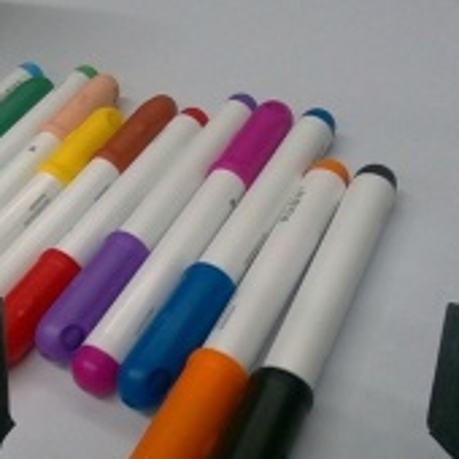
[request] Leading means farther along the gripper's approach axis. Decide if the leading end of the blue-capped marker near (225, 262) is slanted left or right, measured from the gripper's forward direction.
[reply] Right.
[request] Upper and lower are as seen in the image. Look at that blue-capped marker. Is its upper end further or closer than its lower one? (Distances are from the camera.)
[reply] Further.
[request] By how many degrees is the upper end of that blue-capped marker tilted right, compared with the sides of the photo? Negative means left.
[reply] 35
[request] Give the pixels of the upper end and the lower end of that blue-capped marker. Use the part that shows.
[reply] (328, 112) and (127, 403)
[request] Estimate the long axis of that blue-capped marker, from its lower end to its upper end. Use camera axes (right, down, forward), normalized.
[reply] x=0.45, y=-0.63, z=0.63
